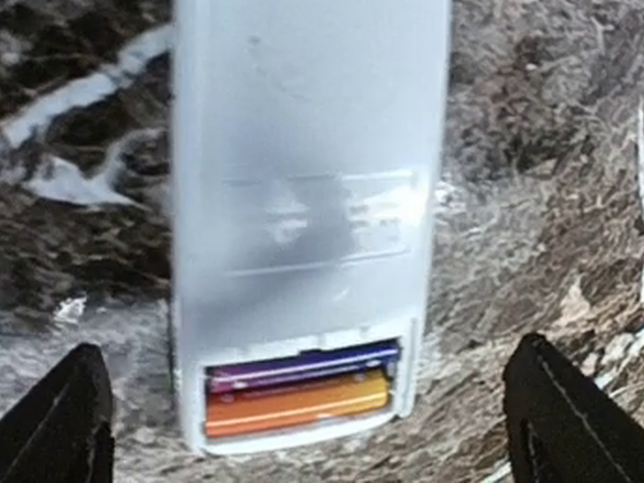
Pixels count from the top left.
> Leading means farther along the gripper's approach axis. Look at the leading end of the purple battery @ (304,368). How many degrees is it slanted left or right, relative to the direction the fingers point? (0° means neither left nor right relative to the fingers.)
right by 72°
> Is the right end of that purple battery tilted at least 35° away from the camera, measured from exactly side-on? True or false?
false
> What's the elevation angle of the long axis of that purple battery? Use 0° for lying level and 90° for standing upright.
1°
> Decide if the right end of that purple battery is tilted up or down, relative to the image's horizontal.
up
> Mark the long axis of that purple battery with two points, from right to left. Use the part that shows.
(399,350) and (208,381)
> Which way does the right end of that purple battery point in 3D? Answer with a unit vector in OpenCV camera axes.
(0.93, -0.10, 0.37)
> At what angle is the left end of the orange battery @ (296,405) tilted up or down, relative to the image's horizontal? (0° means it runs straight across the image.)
down by 10°
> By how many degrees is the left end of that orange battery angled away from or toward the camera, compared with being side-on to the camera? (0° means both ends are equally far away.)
toward by 19°
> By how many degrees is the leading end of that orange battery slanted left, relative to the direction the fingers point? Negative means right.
-70
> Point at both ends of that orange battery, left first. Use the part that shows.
(203,419) and (389,386)
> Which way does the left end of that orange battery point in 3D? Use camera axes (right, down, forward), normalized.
(-0.91, 0.09, -0.40)
